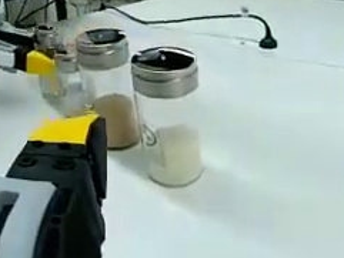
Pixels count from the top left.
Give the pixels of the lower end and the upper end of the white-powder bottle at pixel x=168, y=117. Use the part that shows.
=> x=179, y=186 and x=161, y=48
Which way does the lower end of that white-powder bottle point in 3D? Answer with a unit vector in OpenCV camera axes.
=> [0.09, 0.82, 0.57]
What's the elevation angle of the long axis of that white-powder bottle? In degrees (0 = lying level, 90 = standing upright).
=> 89 degrees
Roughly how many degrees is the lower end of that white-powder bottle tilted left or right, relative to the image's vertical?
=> right by 7 degrees
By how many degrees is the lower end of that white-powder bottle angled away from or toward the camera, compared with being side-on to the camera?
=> away by 34 degrees
